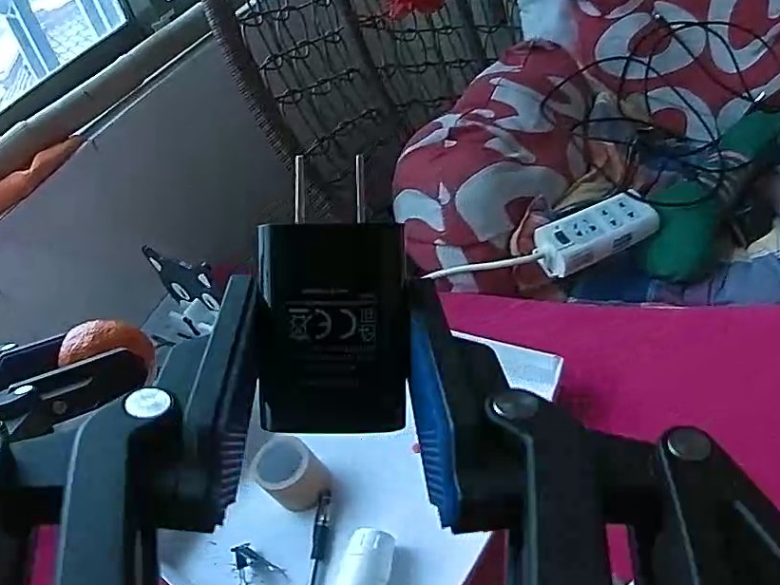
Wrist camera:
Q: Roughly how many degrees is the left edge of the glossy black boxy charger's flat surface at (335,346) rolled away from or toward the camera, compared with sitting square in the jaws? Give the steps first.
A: Normal (right, down, forward): (0.07, 0.16, -0.99)
Line between the fingertips: (0.99, -0.01, 0.10)
Result: Away from the camera by 2°.
